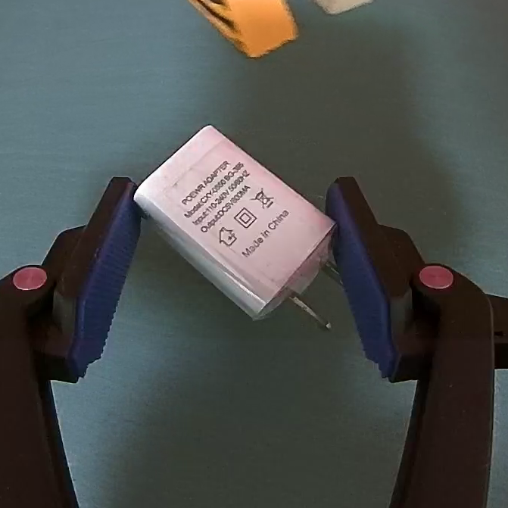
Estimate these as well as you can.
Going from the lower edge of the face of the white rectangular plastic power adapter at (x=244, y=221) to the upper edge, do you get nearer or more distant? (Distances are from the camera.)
More distant
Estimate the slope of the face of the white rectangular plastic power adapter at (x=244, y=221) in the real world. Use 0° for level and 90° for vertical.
10 degrees
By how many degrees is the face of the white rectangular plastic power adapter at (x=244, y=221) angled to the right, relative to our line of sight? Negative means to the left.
2
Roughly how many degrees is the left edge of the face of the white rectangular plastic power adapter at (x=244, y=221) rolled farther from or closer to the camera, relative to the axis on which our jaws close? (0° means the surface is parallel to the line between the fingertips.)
1 degree closer
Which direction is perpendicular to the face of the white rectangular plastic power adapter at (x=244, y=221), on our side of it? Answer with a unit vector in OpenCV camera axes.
[0.06, -0.17, -0.98]
